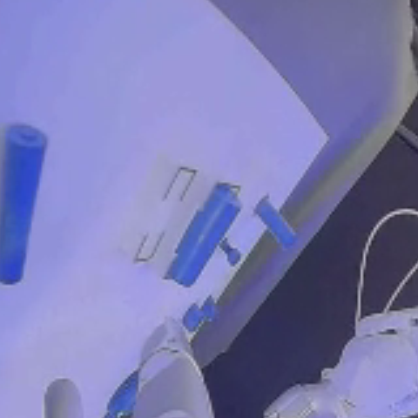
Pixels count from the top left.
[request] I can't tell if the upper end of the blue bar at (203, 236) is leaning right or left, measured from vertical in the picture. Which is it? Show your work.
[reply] Ends: upper (232, 188); lower (175, 284)
Result: Right
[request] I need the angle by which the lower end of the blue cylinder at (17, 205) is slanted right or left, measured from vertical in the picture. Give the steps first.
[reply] Ends: lower (6, 283); upper (30, 126)
Result: 9° left
